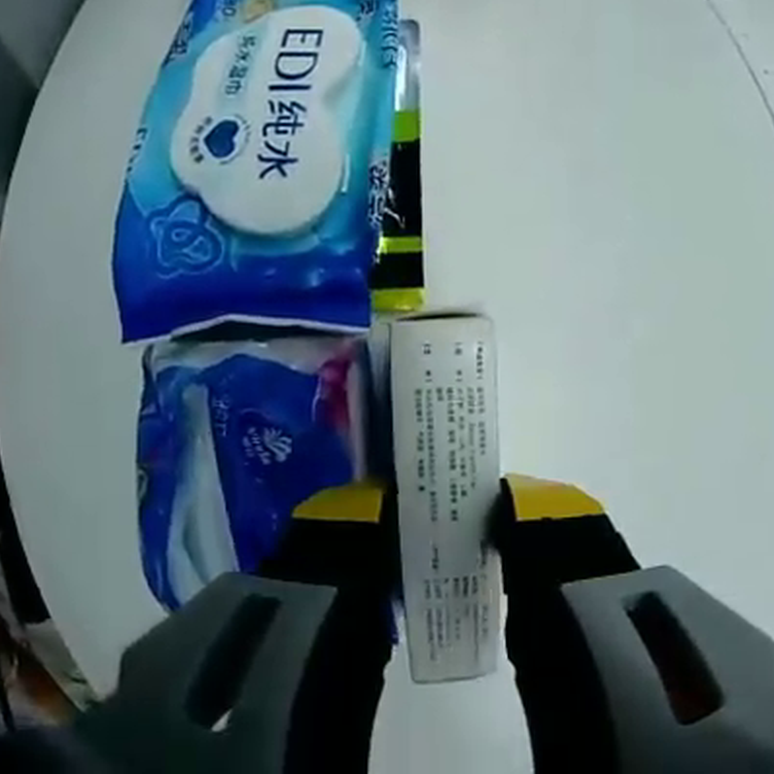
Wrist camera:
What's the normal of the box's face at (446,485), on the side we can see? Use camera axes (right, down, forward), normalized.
(-0.02, -0.16, -0.99)
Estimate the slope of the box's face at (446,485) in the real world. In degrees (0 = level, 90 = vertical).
12 deg
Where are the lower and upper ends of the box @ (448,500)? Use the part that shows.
(457,680) and (441,315)
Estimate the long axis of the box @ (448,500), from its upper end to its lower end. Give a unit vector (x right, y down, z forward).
(0.01, 0.99, -0.14)
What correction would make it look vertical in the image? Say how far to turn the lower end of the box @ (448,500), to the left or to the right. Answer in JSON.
{"turn": "left", "degrees": 2}
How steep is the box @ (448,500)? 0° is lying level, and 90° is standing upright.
11 deg
